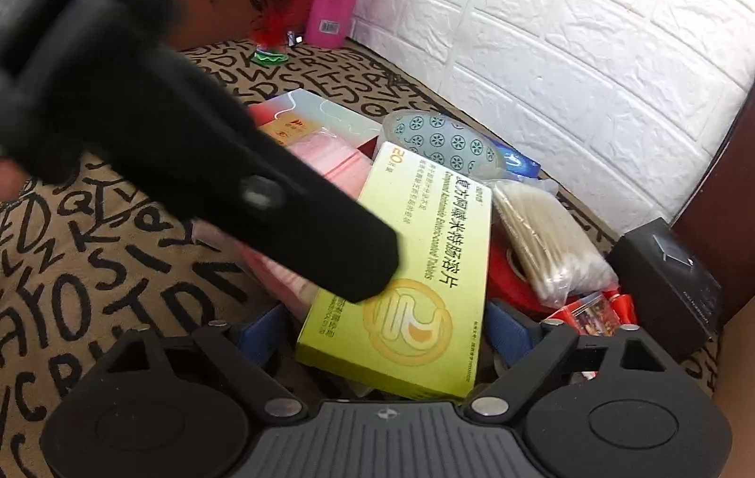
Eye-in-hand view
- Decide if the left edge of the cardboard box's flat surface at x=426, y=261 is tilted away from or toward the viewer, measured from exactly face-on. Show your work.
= Normal (right, down, forward): [0.24, -0.57, -0.78]
Result: toward the viewer
